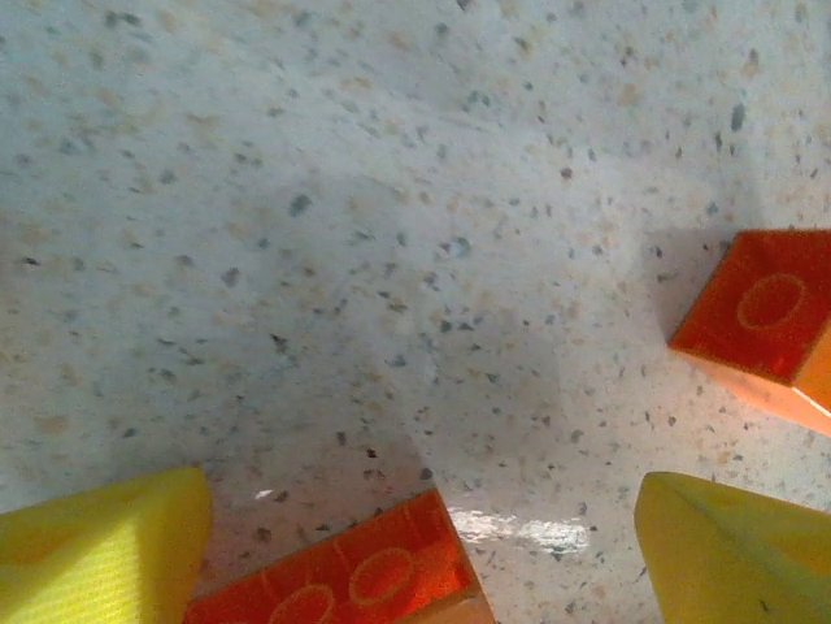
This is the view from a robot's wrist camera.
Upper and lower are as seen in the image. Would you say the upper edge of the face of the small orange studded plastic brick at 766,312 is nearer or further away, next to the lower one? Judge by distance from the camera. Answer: further away
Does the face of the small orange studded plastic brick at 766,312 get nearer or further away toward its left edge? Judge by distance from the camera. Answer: further away
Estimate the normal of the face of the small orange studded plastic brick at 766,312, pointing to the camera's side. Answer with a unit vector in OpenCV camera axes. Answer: (-0.83, -0.50, -0.25)
